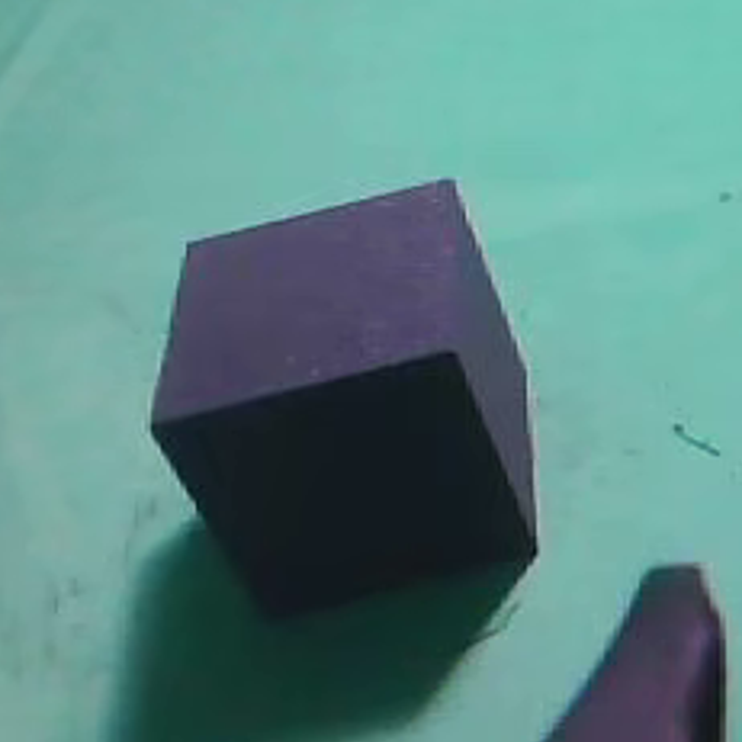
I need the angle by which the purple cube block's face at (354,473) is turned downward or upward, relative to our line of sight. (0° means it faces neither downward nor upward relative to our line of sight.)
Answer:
Down by 45°.
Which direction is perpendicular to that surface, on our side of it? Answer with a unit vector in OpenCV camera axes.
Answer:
x=-0.03, y=0.66, z=-0.75
